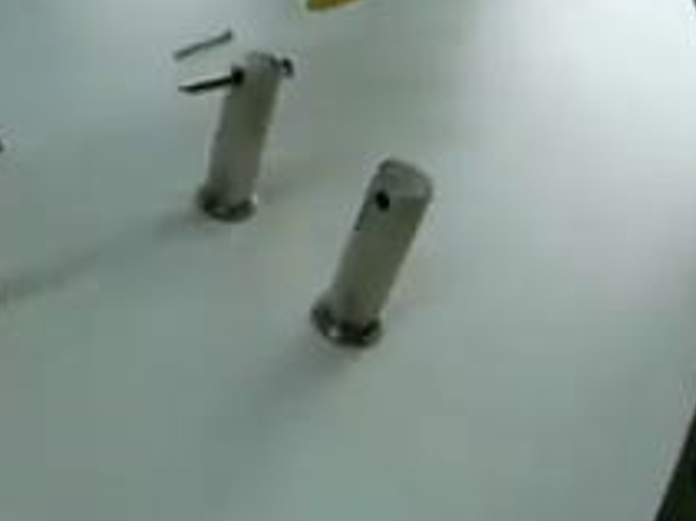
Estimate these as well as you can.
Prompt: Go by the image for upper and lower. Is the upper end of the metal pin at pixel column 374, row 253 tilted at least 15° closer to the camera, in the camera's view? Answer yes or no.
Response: Yes

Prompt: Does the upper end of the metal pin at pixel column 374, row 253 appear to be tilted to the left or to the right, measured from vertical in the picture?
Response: Right

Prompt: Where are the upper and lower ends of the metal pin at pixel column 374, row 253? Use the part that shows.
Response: column 411, row 166 and column 336, row 340

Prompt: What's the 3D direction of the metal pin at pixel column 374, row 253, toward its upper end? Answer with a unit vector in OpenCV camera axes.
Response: [0.29, -0.72, -0.63]

